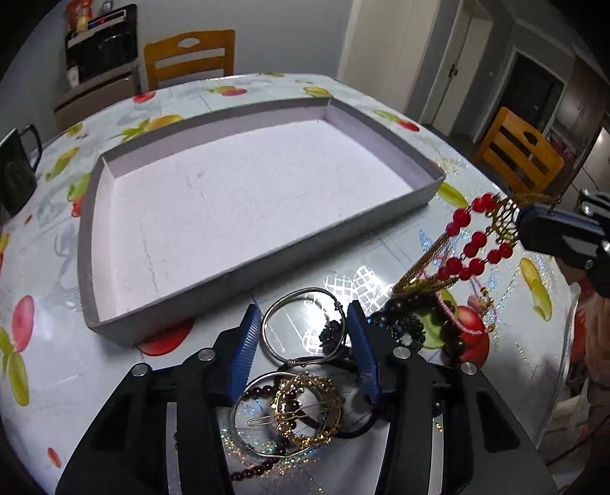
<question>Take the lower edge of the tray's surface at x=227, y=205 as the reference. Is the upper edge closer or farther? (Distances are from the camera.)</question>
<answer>Farther.</answer>
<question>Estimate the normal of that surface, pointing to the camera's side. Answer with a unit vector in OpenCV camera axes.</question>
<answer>[0.14, -0.58, -0.80]</answer>
